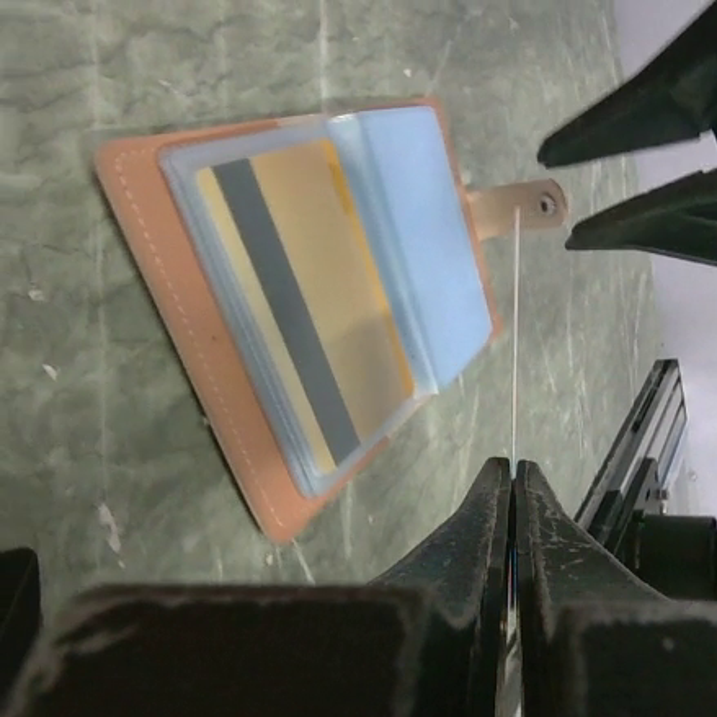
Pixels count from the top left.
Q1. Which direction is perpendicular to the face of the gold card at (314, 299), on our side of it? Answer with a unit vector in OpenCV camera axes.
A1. (0.76, -0.07, -0.64)

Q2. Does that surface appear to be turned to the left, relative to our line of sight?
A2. nope

